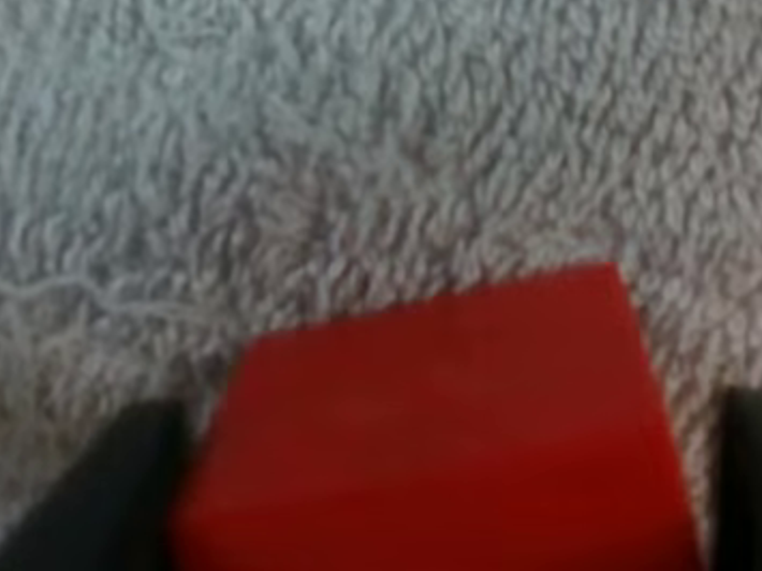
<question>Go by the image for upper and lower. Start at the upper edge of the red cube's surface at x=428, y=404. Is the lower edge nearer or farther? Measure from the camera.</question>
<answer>nearer</answer>
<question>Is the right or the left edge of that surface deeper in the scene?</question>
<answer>the left edge</answer>
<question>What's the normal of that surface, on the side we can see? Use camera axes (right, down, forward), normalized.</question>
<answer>[-0.19, -0.95, -0.25]</answer>
